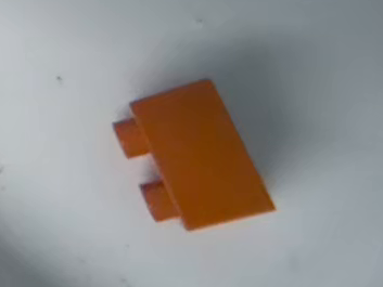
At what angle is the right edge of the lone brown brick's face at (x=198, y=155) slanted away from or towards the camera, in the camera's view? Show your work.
Normal (right, down, forward): [0.09, -0.09, -0.99]
Result: Away by 6 deg
